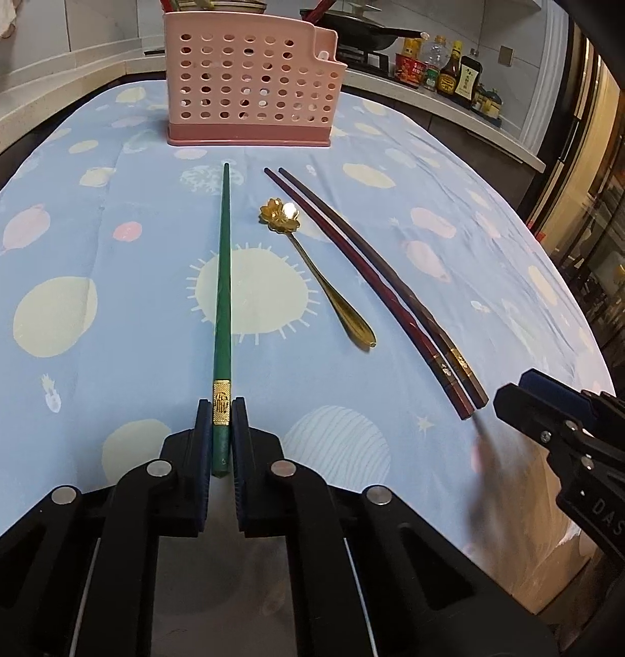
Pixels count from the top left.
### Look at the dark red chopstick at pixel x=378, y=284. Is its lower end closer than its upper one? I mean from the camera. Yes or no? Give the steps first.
Ends: lower x=469, y=417; upper x=265, y=168
Axis, upper to lower (right, down, forward): [0.51, 0.77, -0.38]
Result: Yes

